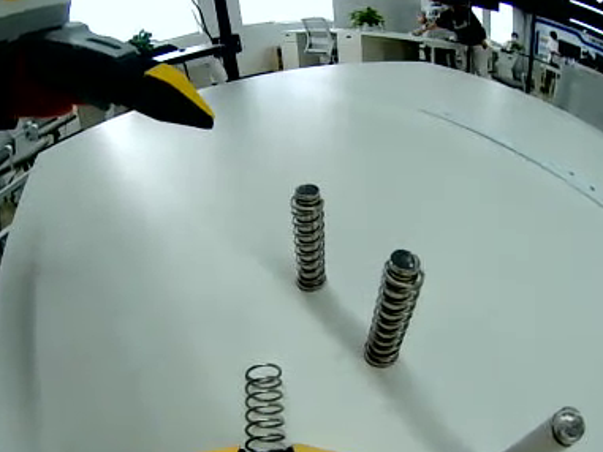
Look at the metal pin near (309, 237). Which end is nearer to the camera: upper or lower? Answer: Upper
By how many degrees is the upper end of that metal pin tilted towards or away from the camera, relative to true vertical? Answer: 0°
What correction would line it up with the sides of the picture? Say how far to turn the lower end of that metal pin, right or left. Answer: Turn it 4° left
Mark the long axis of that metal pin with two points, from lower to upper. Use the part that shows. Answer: (312, 291) and (305, 184)
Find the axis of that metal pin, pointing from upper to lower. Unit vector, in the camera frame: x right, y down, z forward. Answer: [0.06, 0.81, 0.58]
